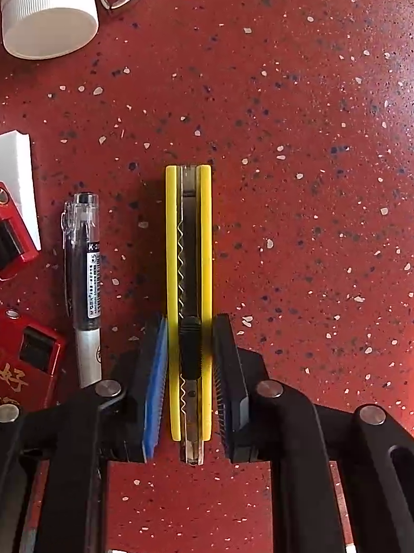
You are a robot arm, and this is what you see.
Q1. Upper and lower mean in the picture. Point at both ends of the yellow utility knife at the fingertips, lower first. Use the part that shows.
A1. (190, 464) and (189, 165)

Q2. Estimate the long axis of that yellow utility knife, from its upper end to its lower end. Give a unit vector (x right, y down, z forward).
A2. x=0.00, y=0.99, z=0.10

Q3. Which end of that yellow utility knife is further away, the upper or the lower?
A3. Lower

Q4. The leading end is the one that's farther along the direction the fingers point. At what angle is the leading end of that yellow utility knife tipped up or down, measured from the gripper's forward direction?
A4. Up by 75°

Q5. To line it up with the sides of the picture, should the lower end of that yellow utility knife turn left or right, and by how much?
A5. 0°

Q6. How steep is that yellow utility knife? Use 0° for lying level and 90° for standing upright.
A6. 4°

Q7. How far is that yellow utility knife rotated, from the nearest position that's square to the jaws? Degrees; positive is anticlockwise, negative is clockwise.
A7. 0

